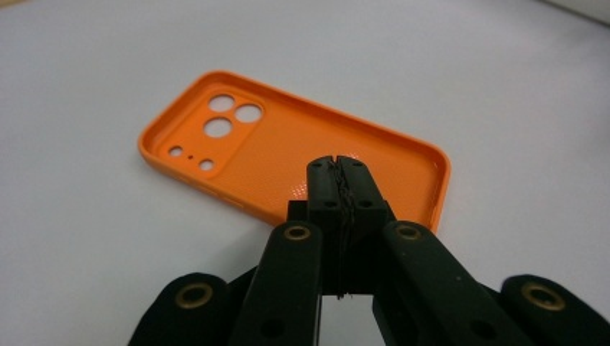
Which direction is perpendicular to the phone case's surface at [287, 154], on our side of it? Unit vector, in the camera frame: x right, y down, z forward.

x=0.02, y=-0.56, z=-0.83

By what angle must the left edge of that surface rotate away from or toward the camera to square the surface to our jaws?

turn it 1° away from the camera

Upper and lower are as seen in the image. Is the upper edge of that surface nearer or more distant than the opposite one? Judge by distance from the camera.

more distant

